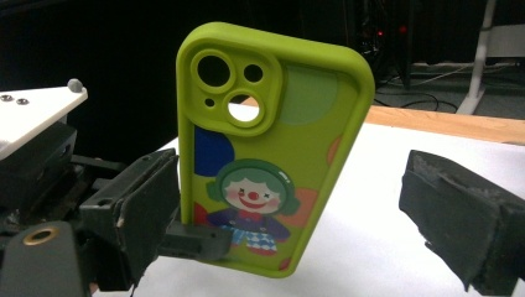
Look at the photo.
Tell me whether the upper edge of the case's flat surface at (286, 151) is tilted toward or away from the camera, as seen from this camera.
Toward the camera
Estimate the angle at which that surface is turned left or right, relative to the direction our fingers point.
7 degrees left
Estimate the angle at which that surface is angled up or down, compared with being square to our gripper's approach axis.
19 degrees down
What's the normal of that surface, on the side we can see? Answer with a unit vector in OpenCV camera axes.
x=-0.12, y=0.60, z=-0.79
